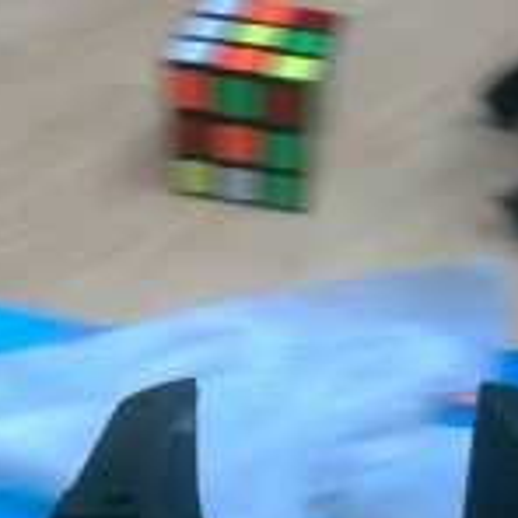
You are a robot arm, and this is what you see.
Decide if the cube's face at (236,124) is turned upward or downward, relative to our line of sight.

down

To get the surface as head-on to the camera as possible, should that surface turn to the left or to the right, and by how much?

turn it 15 deg right

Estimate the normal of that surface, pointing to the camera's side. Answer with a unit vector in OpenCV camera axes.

(-0.21, 0.58, -0.79)

